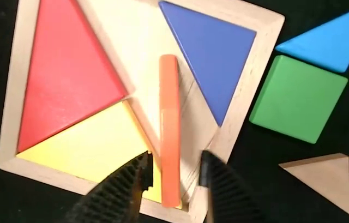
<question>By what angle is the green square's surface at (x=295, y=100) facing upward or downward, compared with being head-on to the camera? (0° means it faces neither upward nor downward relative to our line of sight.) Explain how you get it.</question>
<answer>Normal (right, down, forward): [-0.10, 0.16, -0.98]
Result: down by 8°</answer>
